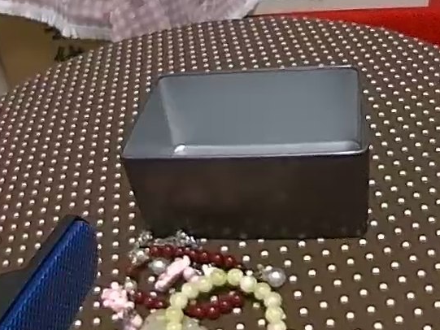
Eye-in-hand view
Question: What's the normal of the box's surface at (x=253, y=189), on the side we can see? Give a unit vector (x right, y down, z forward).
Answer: [-0.16, 0.65, -0.74]

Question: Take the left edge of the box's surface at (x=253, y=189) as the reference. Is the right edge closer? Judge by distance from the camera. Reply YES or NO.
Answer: YES

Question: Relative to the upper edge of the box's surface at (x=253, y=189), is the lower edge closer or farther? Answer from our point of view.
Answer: Farther.

